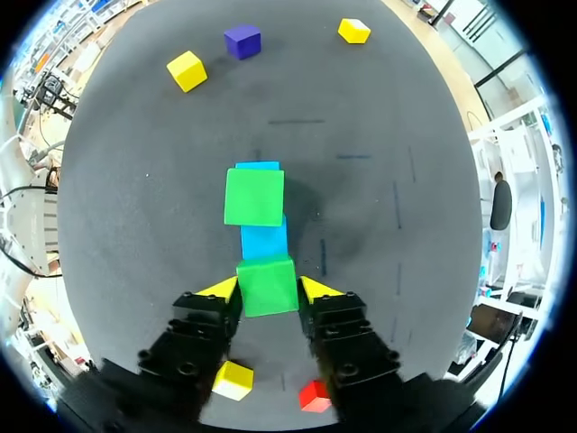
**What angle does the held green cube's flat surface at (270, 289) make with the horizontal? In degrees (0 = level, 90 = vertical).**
4°

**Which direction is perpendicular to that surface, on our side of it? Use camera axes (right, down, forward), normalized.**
[0.10, -0.10, -0.99]

